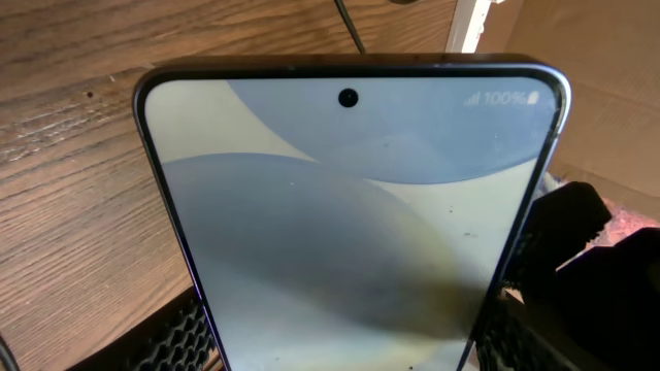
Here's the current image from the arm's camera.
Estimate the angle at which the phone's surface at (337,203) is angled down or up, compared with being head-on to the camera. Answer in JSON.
{"direction": "down", "degrees": 33}
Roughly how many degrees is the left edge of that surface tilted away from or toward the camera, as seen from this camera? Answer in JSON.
{"direction": "away", "degrees": 1}
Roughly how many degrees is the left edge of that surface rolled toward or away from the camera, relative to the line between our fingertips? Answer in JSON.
{"direction": "away", "degrees": 2}
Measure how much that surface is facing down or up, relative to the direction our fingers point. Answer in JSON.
{"direction": "down", "degrees": 4}
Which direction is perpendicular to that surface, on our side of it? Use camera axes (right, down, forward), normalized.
(-0.04, 0.50, -0.87)
